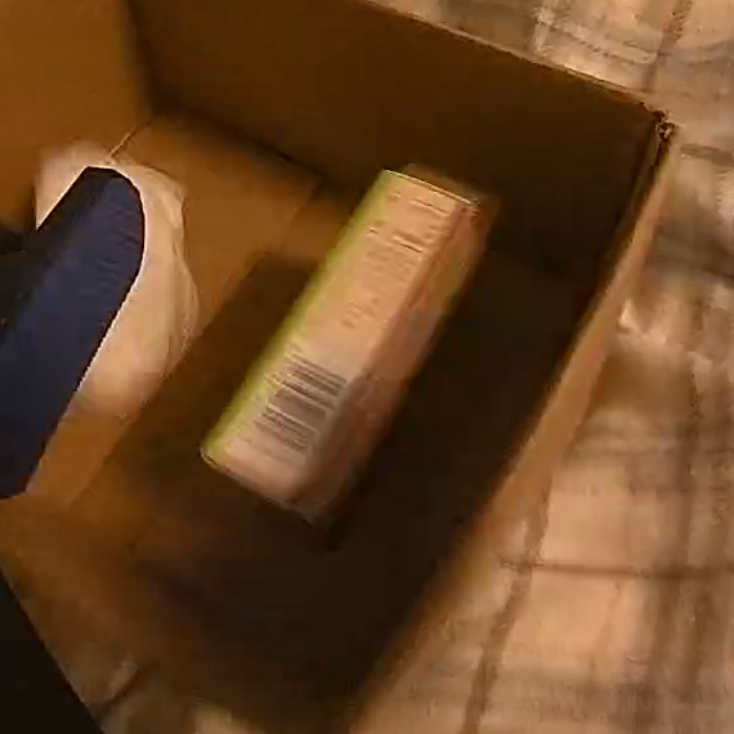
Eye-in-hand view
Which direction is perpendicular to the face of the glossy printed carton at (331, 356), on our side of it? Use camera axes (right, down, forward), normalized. (0.08, -0.19, -0.98)
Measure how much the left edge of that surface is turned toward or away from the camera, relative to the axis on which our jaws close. 10 degrees toward
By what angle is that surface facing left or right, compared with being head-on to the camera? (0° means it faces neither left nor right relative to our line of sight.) 2 degrees right
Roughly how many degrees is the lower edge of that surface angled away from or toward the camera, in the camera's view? 12 degrees toward
